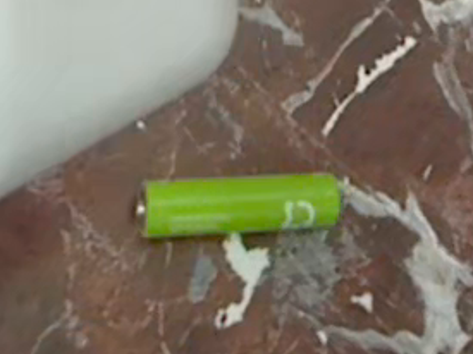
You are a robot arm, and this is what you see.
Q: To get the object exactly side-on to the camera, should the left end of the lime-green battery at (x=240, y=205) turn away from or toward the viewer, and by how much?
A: turn it 15 degrees away from the viewer
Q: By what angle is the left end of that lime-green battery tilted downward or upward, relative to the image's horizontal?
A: 3 degrees downward
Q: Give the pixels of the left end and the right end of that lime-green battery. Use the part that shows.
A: (x=138, y=210) and (x=342, y=200)
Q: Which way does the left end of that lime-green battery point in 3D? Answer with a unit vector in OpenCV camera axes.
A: (-0.97, 0.02, -0.26)
